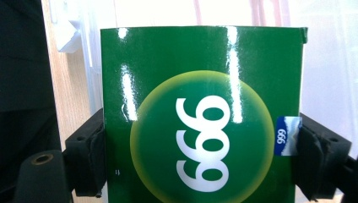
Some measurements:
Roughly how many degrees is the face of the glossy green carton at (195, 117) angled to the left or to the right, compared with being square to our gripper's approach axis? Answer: 0°
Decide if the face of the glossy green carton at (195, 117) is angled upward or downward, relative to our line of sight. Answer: downward
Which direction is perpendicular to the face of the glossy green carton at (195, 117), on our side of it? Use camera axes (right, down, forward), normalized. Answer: [0.00, 0.11, -0.99]
